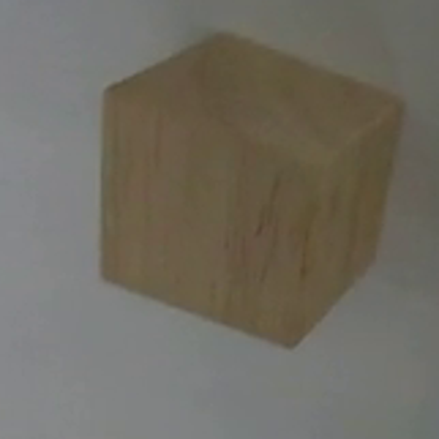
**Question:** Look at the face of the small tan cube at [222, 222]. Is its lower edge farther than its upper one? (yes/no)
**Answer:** yes

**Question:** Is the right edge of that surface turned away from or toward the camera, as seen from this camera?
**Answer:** toward

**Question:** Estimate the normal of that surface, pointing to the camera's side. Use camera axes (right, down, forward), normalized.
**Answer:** (-0.46, 0.39, -0.80)

